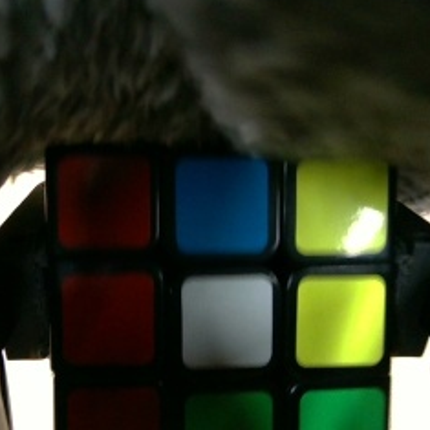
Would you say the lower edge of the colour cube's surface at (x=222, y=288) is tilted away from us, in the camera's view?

Yes

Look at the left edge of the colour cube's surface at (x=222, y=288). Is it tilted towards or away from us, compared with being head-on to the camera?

Towards

